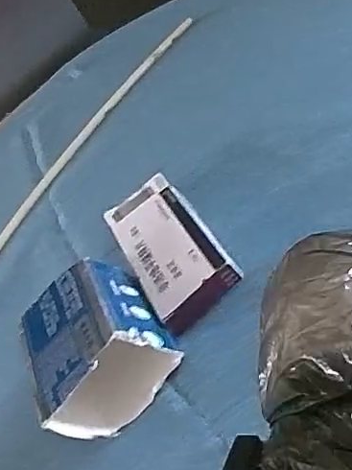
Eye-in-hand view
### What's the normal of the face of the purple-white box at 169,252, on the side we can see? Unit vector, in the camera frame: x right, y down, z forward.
x=-0.56, y=-0.61, z=-0.56

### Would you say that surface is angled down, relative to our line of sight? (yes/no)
no

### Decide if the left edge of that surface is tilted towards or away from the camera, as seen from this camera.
away

